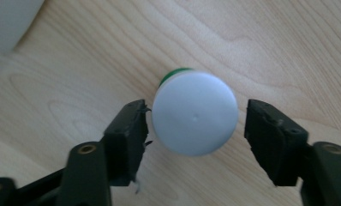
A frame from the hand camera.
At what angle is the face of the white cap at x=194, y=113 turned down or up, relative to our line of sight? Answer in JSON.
{"direction": "down", "degrees": 17}

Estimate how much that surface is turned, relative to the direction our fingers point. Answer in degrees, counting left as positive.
-4

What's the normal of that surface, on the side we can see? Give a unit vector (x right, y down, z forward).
x=0.01, y=0.23, z=-0.97

